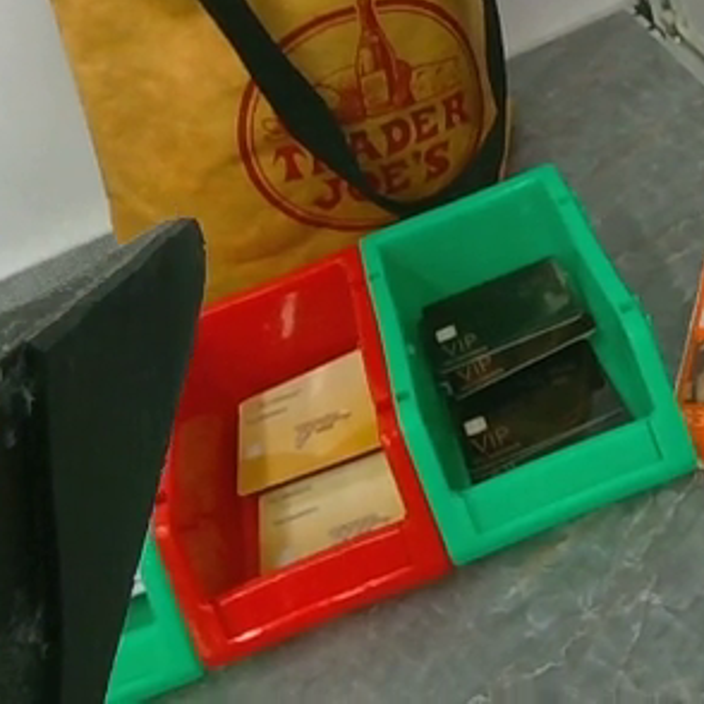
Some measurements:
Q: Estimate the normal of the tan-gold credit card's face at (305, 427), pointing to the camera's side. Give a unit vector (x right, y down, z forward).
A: x=-0.38, y=-0.62, z=-0.69
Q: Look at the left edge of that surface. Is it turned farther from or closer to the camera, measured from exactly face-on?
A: farther from the camera
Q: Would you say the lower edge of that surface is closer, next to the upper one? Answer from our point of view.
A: yes
